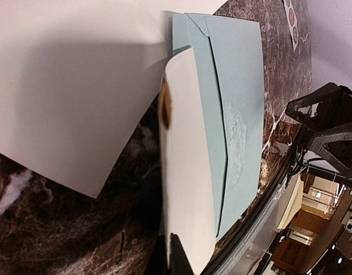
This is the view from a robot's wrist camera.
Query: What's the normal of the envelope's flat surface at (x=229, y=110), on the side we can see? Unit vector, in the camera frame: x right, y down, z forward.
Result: x=0.71, y=0.21, z=-0.67
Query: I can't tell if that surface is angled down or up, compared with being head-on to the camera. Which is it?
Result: down
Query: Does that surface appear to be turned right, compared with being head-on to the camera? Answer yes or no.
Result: yes
